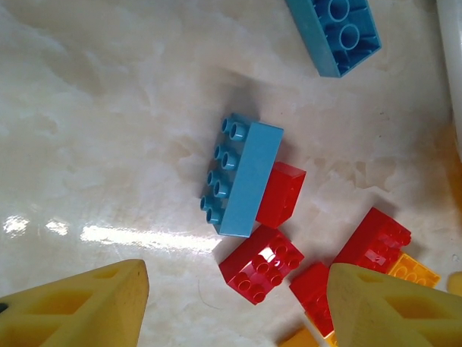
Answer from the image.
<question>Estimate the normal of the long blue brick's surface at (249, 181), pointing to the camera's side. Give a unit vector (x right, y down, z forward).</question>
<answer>[0.28, 0.32, -0.91]</answer>
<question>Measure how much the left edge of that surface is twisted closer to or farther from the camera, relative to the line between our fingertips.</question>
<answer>Closer by 18 deg.</answer>
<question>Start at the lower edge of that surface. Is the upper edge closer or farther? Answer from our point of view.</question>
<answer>Closer.</answer>
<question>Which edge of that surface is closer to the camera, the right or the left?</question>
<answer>Left.</answer>
